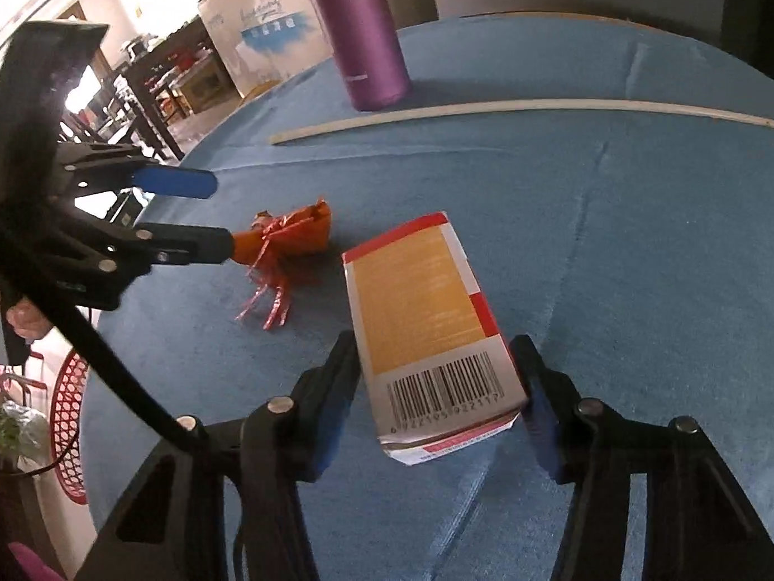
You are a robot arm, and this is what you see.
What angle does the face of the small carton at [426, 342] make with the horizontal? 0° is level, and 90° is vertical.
1°.

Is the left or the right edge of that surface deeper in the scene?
Left.

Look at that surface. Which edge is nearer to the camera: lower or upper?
Lower.

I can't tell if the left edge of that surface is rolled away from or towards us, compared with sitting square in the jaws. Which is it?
Away.

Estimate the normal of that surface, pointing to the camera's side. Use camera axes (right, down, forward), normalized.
x=-0.31, y=-0.47, z=-0.83

